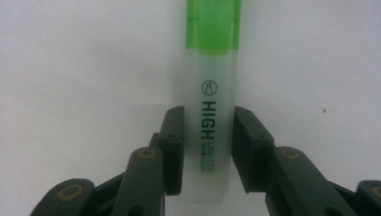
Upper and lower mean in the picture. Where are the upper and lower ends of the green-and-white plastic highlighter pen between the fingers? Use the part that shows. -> <214, 0> and <206, 204>
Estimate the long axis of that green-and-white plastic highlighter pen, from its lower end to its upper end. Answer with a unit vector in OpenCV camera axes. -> [0.01, -0.97, -0.23]
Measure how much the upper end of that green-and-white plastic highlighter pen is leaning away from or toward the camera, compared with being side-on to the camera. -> 15 degrees toward.
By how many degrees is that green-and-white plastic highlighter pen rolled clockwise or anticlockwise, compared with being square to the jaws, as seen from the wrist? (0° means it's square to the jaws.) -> 0 degrees.
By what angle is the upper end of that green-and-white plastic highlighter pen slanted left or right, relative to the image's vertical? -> 2 degrees right.
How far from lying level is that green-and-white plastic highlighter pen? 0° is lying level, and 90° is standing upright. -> 0 degrees.
